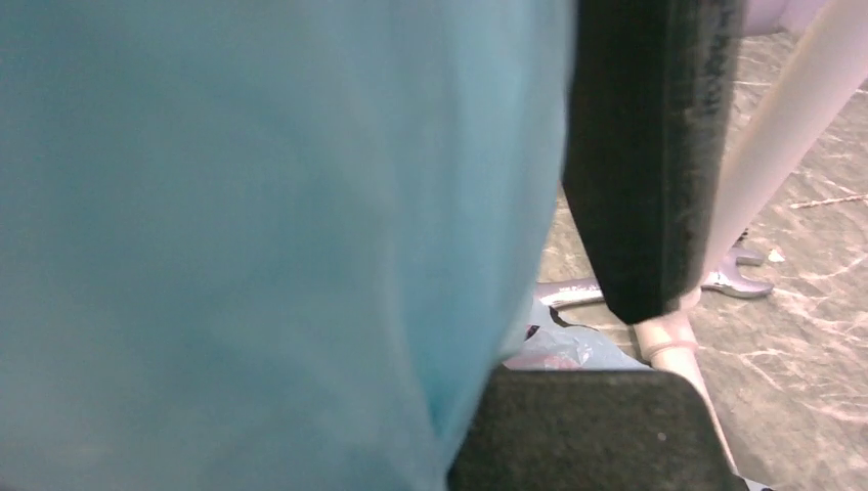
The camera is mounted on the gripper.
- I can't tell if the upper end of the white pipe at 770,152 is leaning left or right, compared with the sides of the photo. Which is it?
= Right
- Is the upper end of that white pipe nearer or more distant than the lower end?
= Nearer
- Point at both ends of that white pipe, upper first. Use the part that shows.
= 864,0 and 700,269
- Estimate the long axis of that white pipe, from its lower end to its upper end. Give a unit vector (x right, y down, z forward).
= (-0.09, -0.64, -0.76)
